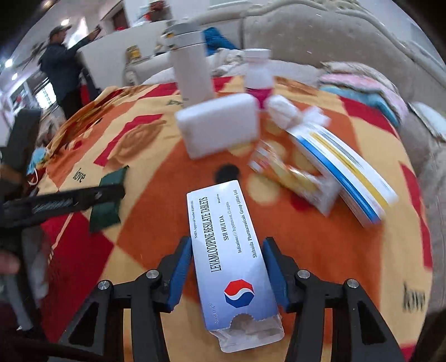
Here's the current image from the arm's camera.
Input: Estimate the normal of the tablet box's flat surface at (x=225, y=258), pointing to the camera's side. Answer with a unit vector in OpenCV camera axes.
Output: [-0.17, -0.68, -0.71]
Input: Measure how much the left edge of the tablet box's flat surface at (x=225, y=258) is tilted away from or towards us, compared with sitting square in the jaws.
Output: Away by 9°
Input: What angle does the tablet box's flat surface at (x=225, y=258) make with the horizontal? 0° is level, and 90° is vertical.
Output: 3°
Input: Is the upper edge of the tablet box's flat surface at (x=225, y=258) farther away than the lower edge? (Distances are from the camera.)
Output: Yep
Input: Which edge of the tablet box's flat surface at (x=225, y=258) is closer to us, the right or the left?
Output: Right
